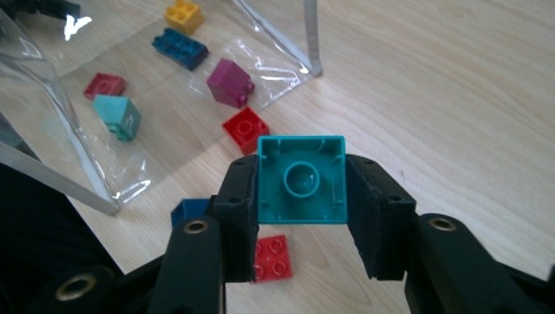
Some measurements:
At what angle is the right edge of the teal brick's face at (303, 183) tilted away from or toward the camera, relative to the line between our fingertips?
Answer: Toward by 3 degrees.
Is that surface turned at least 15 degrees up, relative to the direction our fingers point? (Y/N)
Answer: Y
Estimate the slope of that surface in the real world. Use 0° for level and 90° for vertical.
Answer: 12 degrees.
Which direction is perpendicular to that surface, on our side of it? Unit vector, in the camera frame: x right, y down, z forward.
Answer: (-0.05, -0.20, -0.98)
